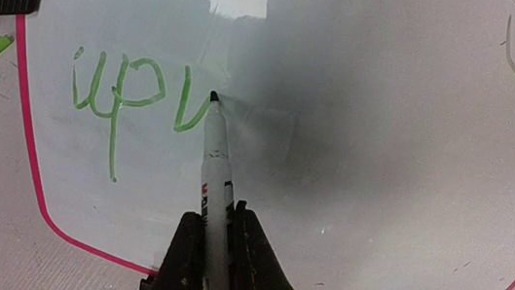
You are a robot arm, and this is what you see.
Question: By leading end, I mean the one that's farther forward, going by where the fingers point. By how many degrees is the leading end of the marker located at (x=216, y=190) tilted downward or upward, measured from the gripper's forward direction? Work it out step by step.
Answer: Ends: upper (x=214, y=91); lower (x=218, y=289)
Axis, lower to upper (right, down, forward): [-0.12, -0.70, 0.71]
Fingers: [-0.10, -0.66, 0.74]
Result: 3° up

